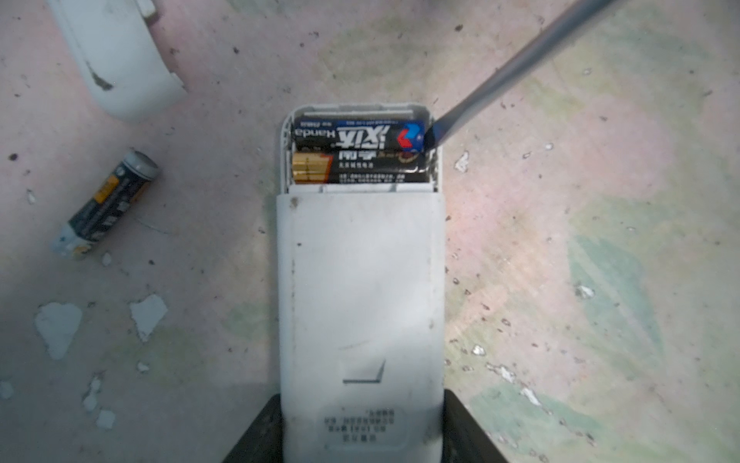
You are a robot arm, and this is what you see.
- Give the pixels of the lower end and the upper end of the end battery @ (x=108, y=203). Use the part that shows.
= (x=63, y=256) and (x=148, y=156)
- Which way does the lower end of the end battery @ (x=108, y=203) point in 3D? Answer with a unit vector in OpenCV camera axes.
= (-0.71, 0.70, -0.03)
